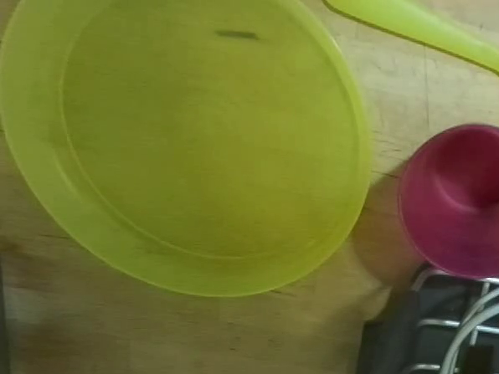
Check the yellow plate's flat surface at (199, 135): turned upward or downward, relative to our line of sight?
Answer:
Down
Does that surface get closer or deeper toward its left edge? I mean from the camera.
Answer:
Deeper
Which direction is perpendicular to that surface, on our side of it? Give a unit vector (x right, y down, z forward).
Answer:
(-0.30, 0.24, -0.93)
